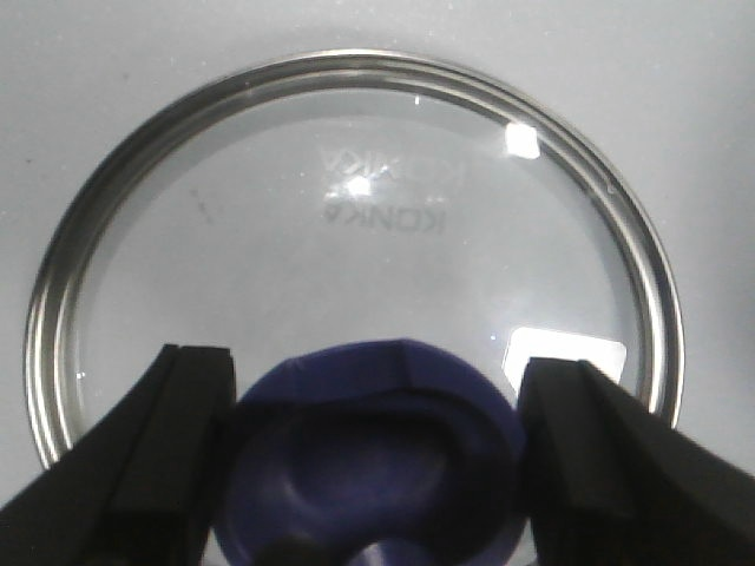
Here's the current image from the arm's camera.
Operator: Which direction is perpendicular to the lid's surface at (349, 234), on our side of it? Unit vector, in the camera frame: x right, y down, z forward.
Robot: [0.06, 0.25, -0.97]
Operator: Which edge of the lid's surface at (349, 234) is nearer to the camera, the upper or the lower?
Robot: the upper edge
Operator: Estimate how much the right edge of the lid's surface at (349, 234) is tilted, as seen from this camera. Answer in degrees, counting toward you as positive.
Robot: -1
